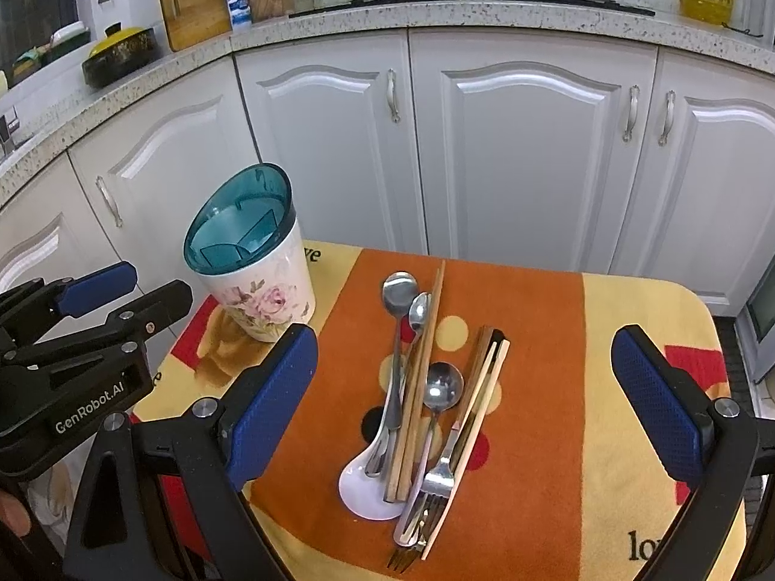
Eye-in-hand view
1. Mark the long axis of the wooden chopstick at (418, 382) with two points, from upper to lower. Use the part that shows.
(443, 260) and (394, 502)
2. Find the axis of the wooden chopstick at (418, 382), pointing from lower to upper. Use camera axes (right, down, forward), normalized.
(0.25, -0.77, 0.58)
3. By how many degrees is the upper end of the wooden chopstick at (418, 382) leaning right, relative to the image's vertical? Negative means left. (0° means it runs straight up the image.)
12
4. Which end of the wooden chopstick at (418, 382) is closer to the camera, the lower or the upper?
lower
